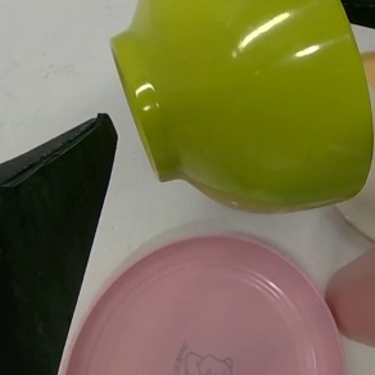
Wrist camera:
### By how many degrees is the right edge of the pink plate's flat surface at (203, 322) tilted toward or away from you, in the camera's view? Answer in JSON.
{"direction": "away", "degrees": 9}

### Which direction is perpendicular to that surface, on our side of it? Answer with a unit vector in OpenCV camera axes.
(0.13, -0.18, -0.97)

